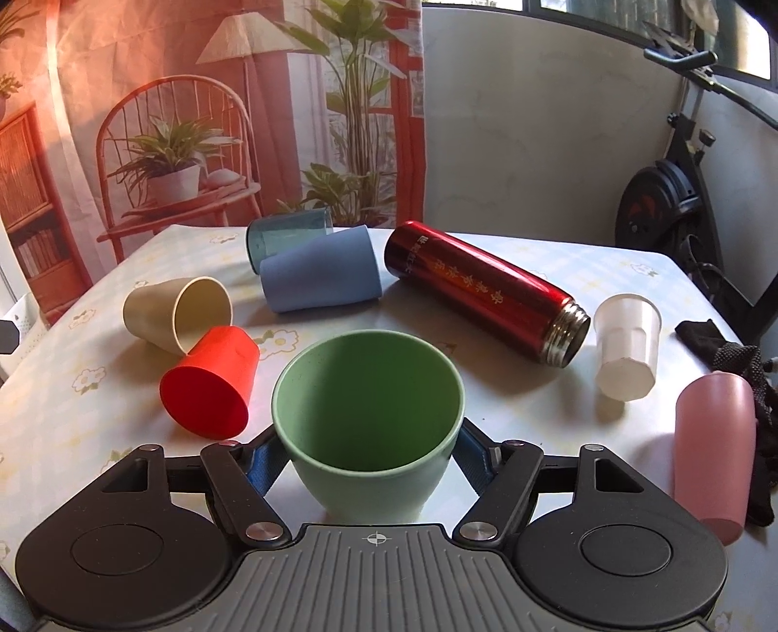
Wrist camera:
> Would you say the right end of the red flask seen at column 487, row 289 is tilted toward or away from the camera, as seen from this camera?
Toward.
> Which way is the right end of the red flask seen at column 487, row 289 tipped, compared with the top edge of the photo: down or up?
Down.
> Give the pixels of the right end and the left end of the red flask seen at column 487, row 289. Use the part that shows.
column 579, row 349 and column 390, row 234
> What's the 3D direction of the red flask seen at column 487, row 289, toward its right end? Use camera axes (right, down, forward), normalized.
[0.63, 0.49, -0.60]
